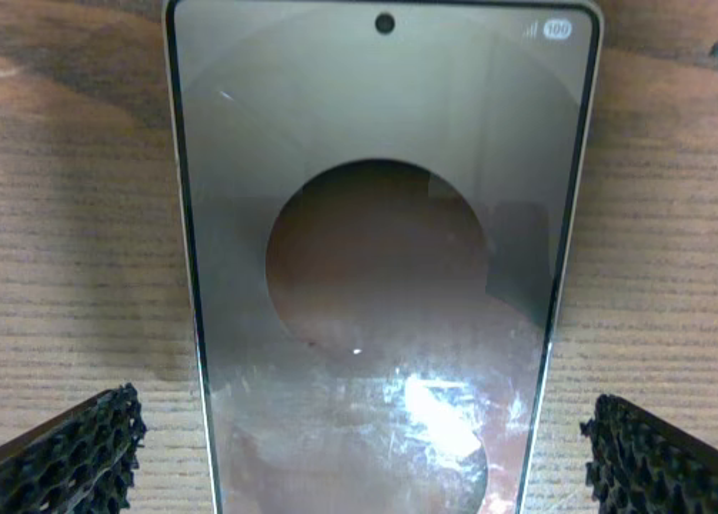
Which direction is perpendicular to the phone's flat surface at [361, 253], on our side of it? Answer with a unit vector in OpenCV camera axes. (0.02, 0.33, -0.94)
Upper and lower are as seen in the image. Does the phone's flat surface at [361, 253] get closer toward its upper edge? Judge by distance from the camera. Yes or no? Yes.
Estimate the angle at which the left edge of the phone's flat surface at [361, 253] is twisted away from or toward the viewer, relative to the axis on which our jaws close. 3 degrees toward.
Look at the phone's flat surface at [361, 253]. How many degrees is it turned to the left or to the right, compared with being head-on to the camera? 2 degrees right.
